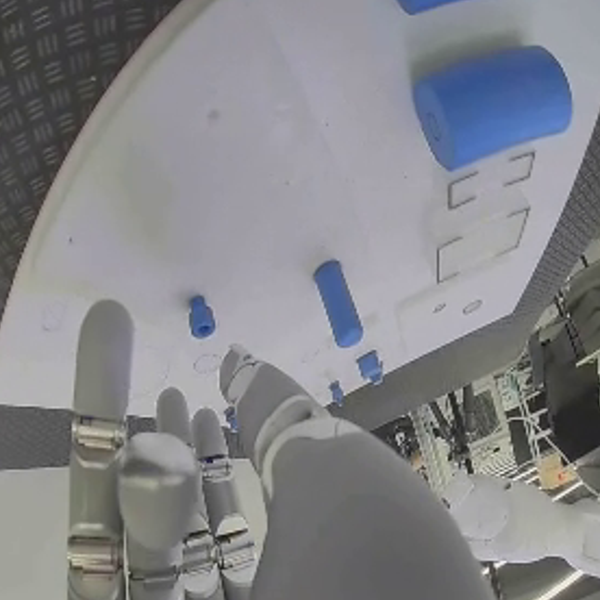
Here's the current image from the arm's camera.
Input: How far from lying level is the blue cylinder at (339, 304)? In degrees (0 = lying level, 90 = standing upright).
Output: 87°
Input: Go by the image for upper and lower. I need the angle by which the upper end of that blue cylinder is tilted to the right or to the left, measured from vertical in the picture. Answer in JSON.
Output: {"direction": "left", "degrees": 22}
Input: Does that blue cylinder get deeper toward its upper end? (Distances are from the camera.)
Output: Yes
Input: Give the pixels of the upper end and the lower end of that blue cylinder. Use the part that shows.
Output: (323, 264) and (355, 344)
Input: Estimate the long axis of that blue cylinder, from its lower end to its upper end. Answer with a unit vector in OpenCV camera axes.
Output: (-0.34, -0.77, 0.54)
